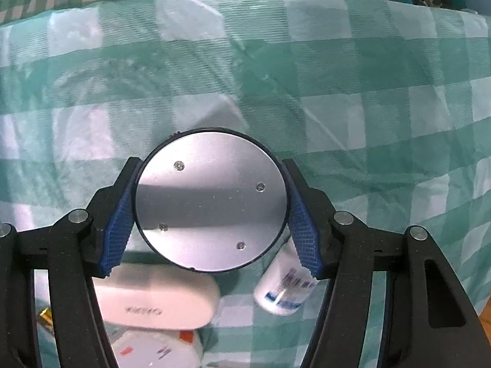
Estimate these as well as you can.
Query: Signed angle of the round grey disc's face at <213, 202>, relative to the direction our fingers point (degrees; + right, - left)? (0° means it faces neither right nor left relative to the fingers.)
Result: -1
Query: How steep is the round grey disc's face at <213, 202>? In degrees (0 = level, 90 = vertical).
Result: 9 deg.
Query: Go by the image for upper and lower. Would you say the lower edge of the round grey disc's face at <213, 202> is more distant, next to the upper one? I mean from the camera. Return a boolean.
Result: True
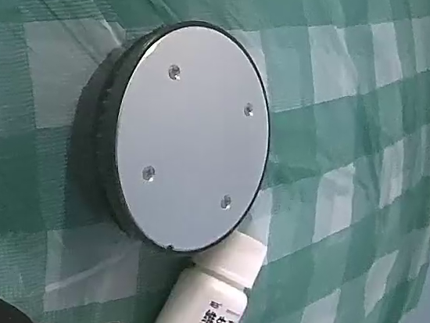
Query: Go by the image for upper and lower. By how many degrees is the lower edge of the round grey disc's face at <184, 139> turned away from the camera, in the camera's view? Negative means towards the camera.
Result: 4
